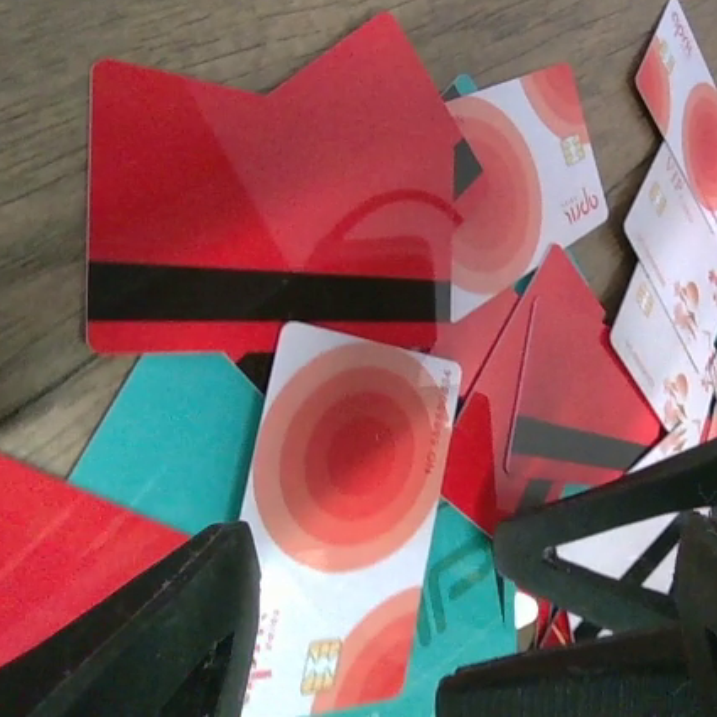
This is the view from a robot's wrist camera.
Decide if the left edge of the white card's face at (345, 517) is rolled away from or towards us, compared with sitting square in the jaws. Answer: Towards us.
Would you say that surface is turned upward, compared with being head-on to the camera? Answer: No.
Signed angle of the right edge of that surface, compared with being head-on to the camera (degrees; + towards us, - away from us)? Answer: -35
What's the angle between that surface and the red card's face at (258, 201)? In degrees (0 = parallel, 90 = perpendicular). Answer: 2°.
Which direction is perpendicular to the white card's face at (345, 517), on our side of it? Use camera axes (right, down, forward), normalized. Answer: (0.56, 0.07, -0.82)
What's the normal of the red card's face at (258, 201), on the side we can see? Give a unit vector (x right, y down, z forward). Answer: (0.55, 0.05, -0.84)
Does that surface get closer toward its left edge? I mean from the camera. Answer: Yes.
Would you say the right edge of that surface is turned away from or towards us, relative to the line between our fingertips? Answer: Away from us.
